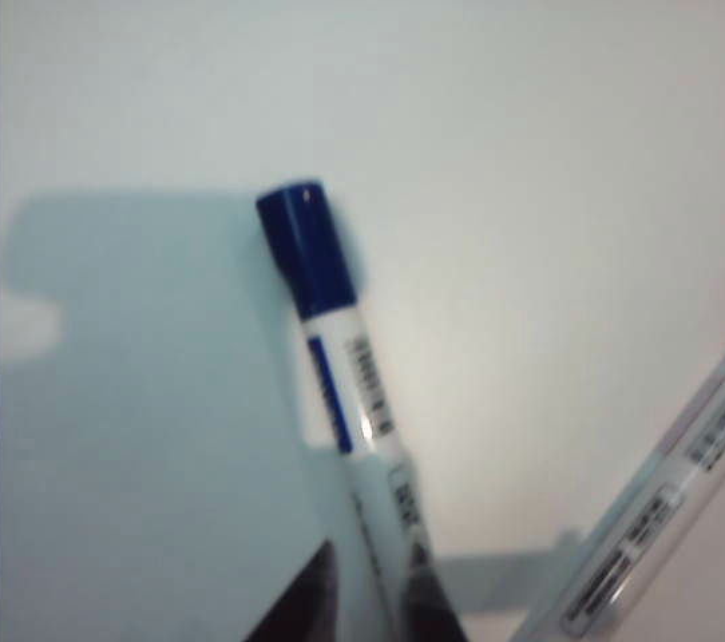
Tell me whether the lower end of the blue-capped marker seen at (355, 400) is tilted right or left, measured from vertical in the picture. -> right
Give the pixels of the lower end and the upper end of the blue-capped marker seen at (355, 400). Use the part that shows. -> (424, 633) and (290, 184)
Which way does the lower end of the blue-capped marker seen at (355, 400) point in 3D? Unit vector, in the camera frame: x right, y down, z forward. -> (0.29, 0.96, -0.01)
